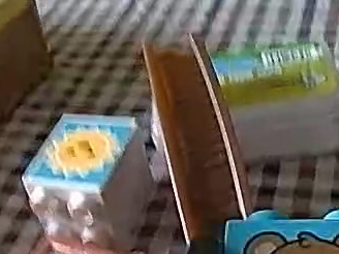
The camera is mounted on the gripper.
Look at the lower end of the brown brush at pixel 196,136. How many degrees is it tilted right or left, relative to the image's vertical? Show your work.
Ends: lower 222,234; upper 172,38
Result: right by 14 degrees
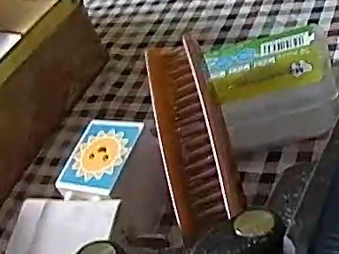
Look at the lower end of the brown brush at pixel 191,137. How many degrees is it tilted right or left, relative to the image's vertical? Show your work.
Ends: lower 218,234; upper 172,38
Result: right by 13 degrees
